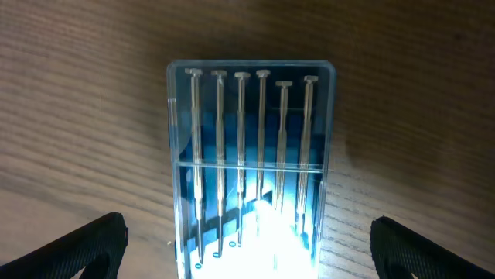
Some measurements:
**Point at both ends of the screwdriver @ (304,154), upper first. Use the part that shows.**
(309,76) and (299,234)

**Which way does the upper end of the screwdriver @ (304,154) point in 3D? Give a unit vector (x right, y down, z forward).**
(0.02, -0.98, -0.20)

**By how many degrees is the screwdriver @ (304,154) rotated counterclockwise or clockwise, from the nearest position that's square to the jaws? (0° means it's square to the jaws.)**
1° clockwise

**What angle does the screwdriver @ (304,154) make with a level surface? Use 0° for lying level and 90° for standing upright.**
0°

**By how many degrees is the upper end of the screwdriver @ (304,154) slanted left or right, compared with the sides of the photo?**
4° right

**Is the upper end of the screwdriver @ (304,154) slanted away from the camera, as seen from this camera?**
no

